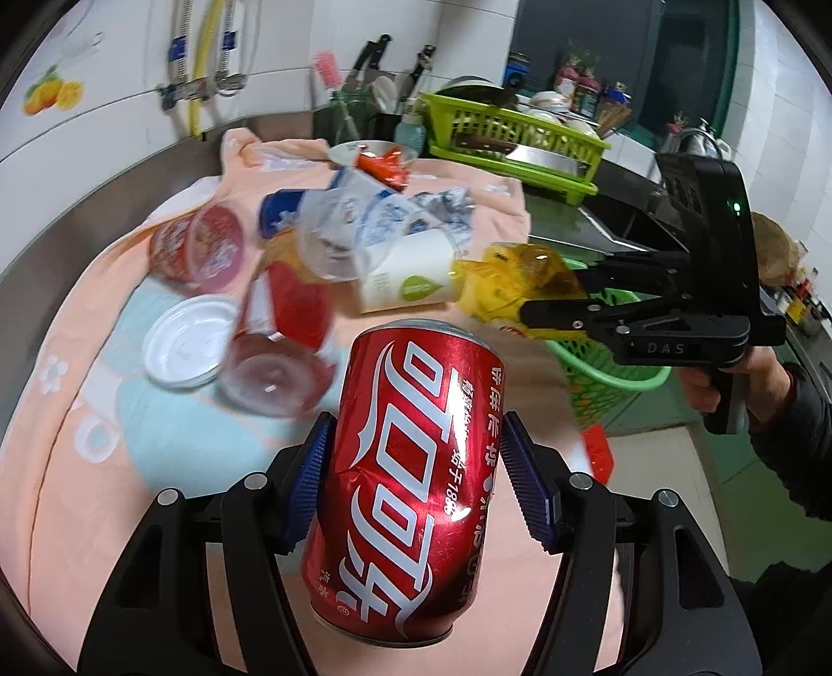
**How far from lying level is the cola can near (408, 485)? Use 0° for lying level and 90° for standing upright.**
14°

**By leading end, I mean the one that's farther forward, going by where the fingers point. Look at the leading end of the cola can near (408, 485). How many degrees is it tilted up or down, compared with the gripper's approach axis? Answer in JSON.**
{"direction": "up", "degrees": 42}

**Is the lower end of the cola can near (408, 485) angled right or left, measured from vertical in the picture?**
Left

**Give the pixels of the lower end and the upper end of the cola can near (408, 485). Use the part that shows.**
(374, 643) and (439, 321)

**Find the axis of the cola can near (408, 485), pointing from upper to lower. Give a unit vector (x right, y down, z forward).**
(-0.19, 0.83, -0.53)

